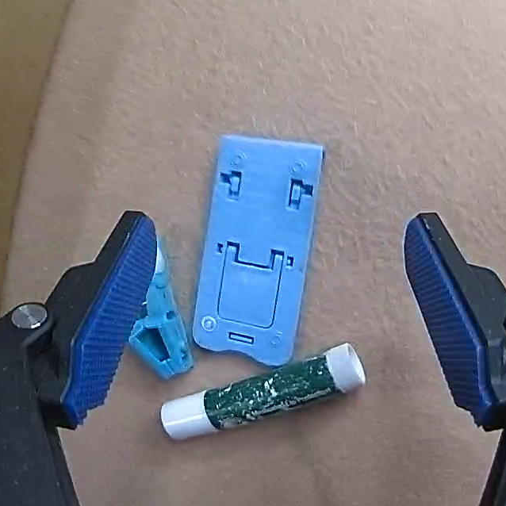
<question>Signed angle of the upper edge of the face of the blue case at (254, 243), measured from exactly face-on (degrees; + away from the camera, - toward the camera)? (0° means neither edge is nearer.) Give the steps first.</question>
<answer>Normal (right, down, forward): x=-0.28, y=0.04, z=-0.96
Result: -1</answer>
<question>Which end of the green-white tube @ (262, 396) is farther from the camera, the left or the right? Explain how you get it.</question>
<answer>Ends: left (162, 424); right (360, 360)
Axis, right to left (right, down, forward): x=-0.88, y=0.40, z=0.26
Result: left</answer>
